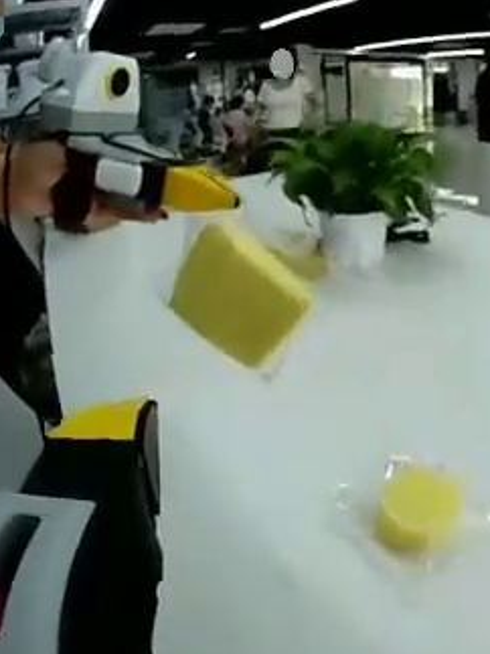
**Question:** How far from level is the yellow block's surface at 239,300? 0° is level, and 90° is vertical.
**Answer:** 74°

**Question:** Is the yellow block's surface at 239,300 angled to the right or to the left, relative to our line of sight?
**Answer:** to the left

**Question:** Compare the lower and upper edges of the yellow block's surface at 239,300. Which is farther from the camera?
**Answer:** the lower edge

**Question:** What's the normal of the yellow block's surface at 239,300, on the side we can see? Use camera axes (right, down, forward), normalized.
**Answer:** (-0.38, 0.25, -0.89)

